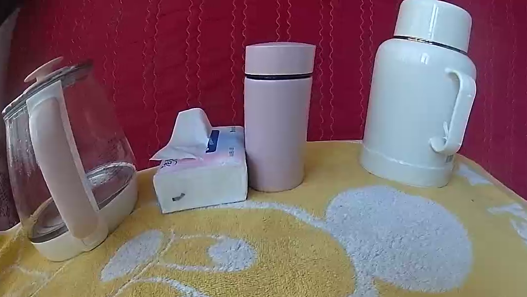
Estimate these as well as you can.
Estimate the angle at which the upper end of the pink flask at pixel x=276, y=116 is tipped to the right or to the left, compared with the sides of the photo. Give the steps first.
Ends: upper x=281, y=42; lower x=274, y=192
Result: 2 degrees right
